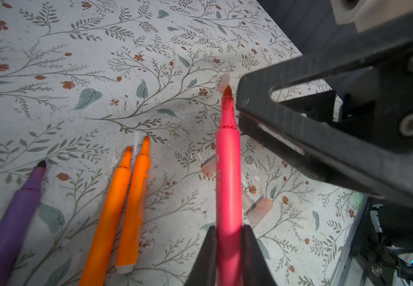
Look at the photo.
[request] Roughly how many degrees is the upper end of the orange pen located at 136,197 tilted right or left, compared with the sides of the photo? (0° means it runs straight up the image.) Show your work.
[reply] Ends: upper 147,136; lower 124,273
Result: 10 degrees right.
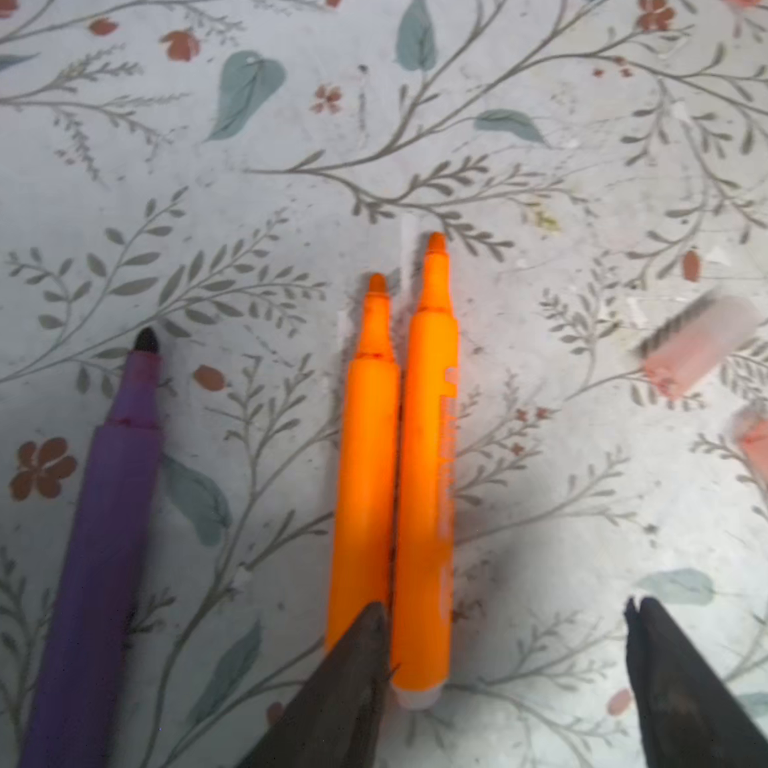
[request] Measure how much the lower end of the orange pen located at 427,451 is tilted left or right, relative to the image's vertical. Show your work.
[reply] Ends: lower 417,709; upper 436,232
Result: 2 degrees left.
